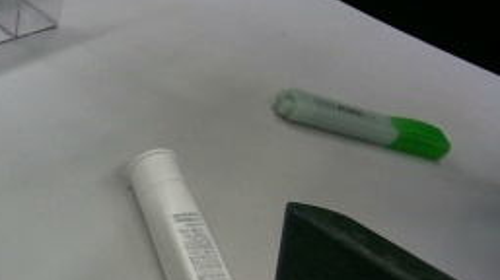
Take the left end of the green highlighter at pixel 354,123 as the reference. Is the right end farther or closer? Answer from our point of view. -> farther
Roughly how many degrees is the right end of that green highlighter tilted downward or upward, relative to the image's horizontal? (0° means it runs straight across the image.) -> 15 degrees downward
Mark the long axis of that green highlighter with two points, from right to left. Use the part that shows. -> 450,148 and 274,102
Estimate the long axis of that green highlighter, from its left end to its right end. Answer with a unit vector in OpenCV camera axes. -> (0.89, 0.26, 0.37)
